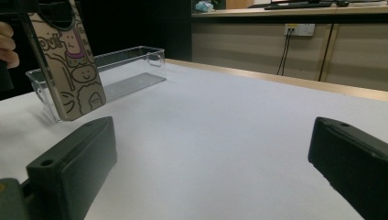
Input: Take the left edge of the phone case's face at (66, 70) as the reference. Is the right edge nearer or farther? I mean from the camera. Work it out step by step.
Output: Normal (right, down, forward): [0.96, -0.08, -0.25]
Result: Farther
